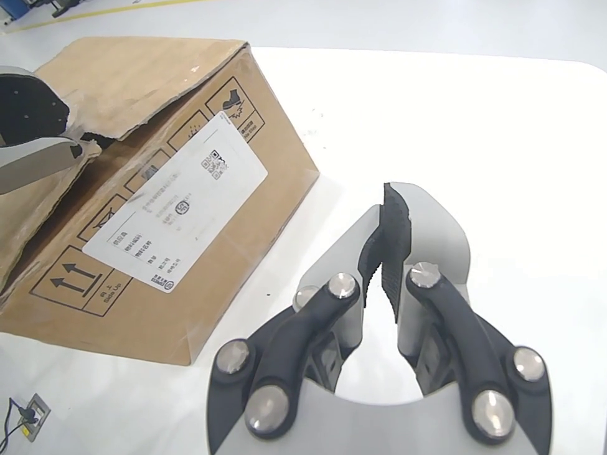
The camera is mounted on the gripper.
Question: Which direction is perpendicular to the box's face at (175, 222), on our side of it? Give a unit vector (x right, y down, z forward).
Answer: [0.74, 0.33, -0.59]

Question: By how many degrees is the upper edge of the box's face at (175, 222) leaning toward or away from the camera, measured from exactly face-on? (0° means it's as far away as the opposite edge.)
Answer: 22° toward

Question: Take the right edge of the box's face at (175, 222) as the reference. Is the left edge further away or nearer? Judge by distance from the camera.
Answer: nearer

